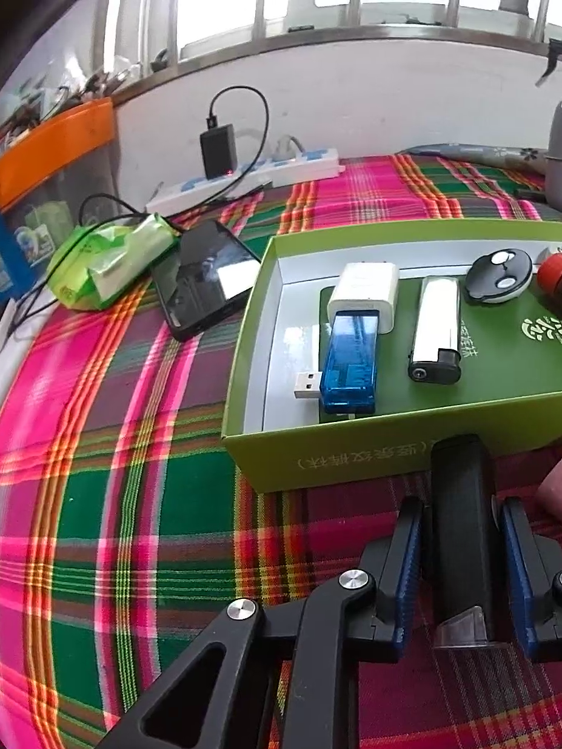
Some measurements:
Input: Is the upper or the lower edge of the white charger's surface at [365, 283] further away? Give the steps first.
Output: Normal (right, down, forward): (-0.23, -0.71, -0.66)
Result: Upper.
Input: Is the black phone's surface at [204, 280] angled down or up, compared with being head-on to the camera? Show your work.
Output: Normal (right, down, forward): (-0.26, -0.68, -0.69)
Result: Up.
